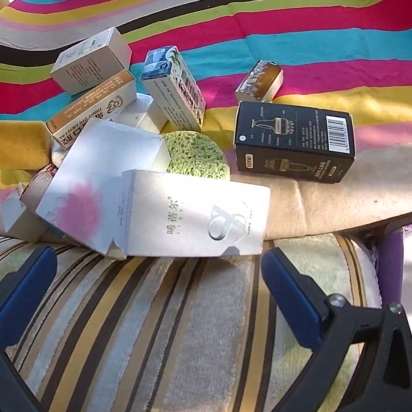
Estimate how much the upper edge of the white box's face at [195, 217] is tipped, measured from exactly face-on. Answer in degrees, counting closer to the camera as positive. 7
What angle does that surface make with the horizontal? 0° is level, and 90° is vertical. 44 degrees
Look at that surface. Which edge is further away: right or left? The right edge
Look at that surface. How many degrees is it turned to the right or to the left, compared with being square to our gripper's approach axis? To the right by 16 degrees
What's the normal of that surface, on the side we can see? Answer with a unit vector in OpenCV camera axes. x=0.45, y=0.07, z=-0.89
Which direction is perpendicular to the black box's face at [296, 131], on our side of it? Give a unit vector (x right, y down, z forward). x=-0.18, y=-0.31, z=-0.94
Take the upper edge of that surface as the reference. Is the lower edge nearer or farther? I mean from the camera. Nearer
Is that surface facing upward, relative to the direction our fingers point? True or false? True
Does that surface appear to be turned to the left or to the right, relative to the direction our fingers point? To the left
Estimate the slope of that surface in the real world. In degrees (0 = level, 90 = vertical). 1 degree
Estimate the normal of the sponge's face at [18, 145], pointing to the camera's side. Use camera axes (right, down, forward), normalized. x=0.35, y=0.27, z=-0.90
